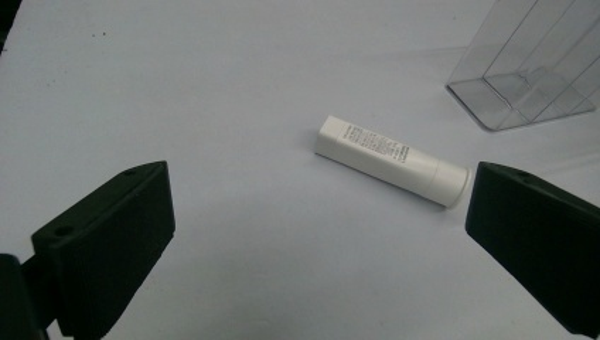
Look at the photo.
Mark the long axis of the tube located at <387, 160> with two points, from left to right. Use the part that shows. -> <318, 132> and <464, 191>
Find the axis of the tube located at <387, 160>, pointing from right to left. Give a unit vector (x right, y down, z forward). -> (-0.88, -0.39, 0.26)
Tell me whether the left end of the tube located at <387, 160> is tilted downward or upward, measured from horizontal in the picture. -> Up
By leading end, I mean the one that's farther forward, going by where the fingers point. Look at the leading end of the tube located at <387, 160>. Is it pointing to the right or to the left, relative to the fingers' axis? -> Left
